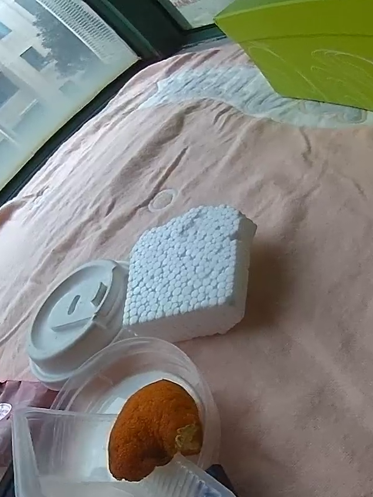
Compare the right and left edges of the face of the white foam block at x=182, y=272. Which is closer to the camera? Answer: Right
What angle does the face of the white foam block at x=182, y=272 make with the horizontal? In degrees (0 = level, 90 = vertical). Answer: 3 degrees
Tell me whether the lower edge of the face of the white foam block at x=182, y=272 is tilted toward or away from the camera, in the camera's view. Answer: Toward
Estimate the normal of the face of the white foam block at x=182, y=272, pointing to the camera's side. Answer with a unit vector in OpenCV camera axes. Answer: x=-0.51, y=-0.59, z=-0.62
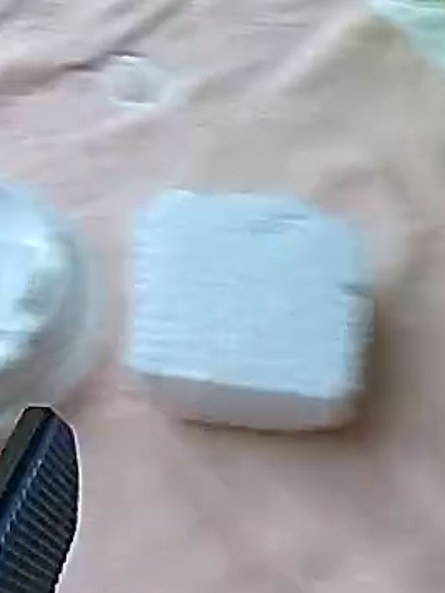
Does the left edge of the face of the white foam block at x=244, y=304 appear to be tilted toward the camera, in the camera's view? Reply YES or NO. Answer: YES
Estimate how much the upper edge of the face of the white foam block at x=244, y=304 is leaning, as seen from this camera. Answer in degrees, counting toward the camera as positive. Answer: -33
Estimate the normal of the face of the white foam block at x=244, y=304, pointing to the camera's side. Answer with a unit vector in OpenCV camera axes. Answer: x=0.12, y=-0.55, z=-0.83
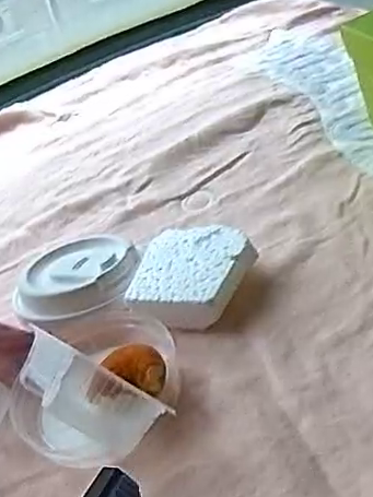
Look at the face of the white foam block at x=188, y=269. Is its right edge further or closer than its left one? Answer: Closer
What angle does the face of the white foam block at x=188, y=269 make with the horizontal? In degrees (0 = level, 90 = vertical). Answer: 3 degrees
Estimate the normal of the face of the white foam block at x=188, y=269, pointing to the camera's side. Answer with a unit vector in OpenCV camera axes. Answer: x=-0.32, y=-0.75, z=-0.58
